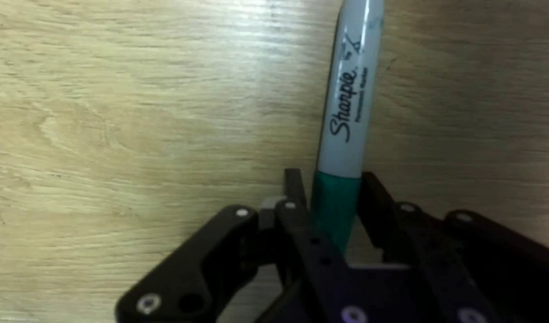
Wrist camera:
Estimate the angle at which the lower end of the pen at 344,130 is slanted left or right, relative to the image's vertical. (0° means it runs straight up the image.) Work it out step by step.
Ends: lower 329,249; upper 361,0
Result: left by 7°

